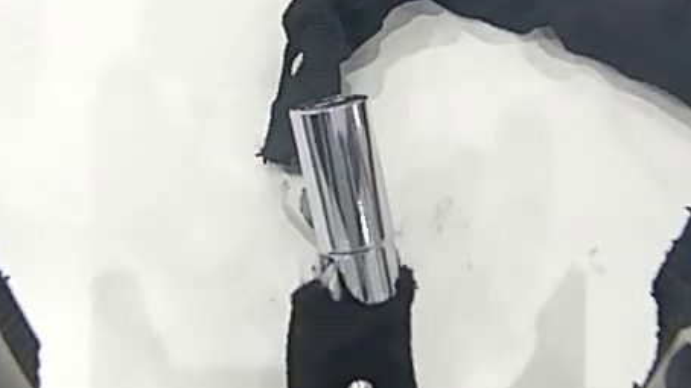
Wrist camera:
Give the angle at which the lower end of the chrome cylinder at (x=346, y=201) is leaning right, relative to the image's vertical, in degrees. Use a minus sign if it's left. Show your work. Ends: lower (x=367, y=304); upper (x=326, y=100)
Result: 11
